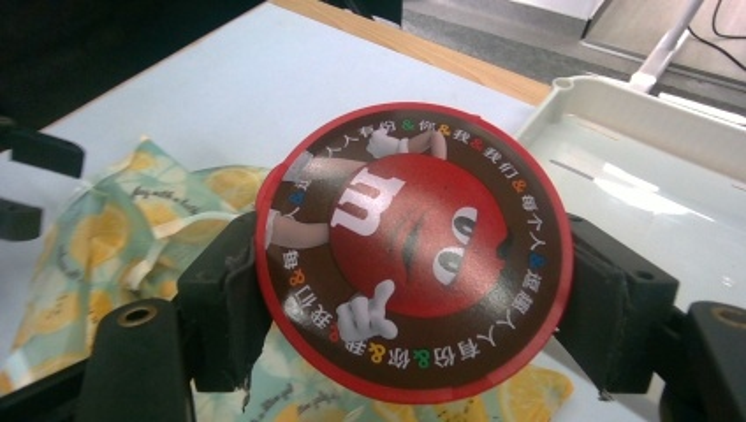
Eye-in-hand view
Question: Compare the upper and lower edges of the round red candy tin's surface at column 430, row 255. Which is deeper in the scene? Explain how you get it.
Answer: Normal (right, down, forward): (-0.03, -0.31, -0.95)
Result: The upper edge

